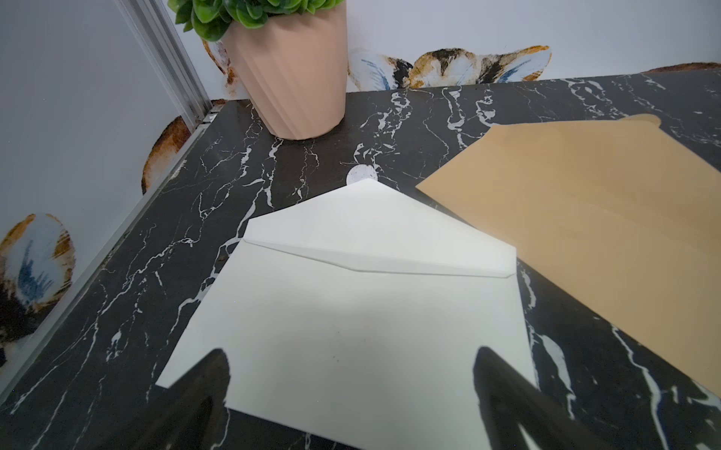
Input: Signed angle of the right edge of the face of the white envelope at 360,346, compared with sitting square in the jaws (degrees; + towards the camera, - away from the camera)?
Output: 6
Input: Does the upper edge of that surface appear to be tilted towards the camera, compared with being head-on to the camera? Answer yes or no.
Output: No
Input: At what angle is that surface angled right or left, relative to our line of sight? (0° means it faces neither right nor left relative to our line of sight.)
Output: 4 degrees left
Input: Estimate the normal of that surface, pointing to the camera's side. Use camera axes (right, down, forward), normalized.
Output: x=-0.08, y=-0.60, z=-0.79
